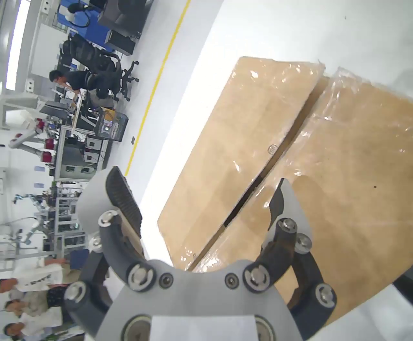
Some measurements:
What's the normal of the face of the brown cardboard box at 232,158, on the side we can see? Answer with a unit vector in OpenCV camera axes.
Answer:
(-0.68, -0.09, -0.72)
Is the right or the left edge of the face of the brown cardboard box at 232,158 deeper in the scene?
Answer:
left
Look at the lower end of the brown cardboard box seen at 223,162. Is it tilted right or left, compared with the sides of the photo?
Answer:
left
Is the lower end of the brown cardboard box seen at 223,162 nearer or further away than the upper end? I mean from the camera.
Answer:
further away
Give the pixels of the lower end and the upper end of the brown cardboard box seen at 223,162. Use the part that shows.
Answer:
165,260 and 290,47
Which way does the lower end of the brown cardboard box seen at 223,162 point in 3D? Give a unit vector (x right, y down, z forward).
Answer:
(-0.46, 0.83, 0.33)
